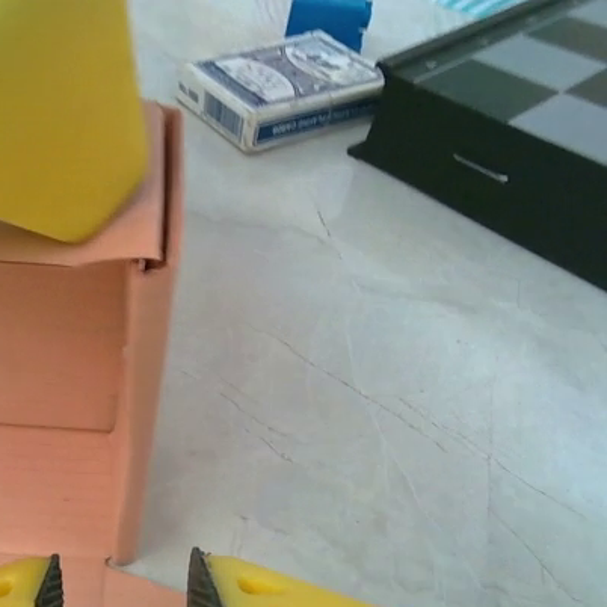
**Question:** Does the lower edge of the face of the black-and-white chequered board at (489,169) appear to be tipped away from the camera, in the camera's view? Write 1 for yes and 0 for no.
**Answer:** 1

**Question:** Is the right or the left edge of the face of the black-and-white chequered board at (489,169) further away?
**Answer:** left

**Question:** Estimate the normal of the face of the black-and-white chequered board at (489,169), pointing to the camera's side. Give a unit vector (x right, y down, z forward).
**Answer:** (-0.64, 0.41, -0.65)

